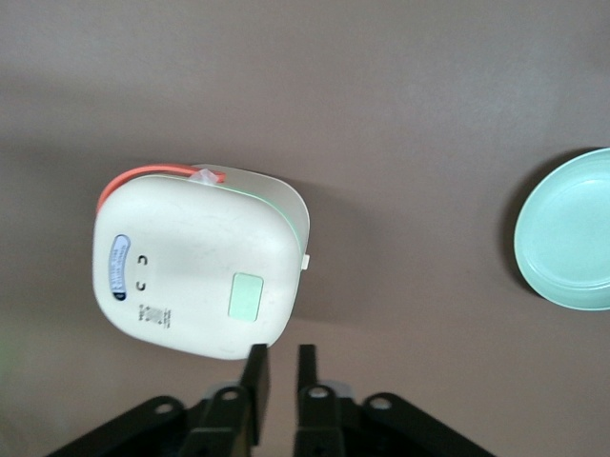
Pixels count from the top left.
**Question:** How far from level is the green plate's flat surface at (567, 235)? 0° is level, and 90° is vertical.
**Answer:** 2°

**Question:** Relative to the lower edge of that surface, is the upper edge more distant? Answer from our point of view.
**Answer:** No

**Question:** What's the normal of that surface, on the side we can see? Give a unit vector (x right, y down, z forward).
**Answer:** [-0.08, 0.27, -0.96]

